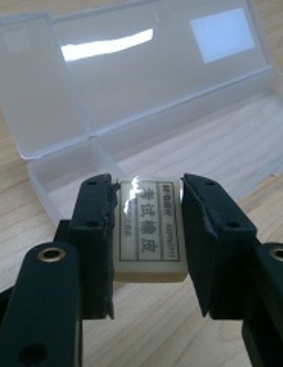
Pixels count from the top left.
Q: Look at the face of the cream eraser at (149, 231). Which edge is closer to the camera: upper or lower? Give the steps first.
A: Normal (right, down, forward): [0.09, -0.59, -0.80]
Result: Lower.
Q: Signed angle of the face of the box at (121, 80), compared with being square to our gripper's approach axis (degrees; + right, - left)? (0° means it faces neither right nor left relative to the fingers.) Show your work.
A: Normal (right, down, forward): [0.54, -0.01, -0.84]
Fingers: [-0.08, -0.30, 0.95]
Result: 29
